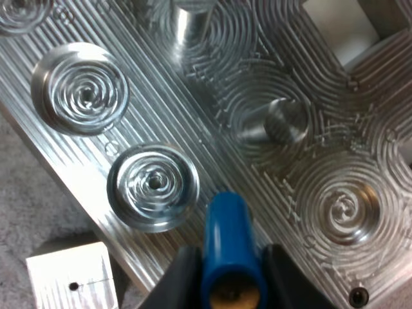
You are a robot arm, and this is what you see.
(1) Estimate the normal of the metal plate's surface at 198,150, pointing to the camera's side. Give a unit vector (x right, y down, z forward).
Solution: (0.10, 0.02, -0.99)
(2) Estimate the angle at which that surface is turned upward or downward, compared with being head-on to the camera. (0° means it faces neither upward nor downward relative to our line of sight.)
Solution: Down by 1 deg.
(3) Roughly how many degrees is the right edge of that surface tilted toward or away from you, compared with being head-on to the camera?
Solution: Away by 5 deg.
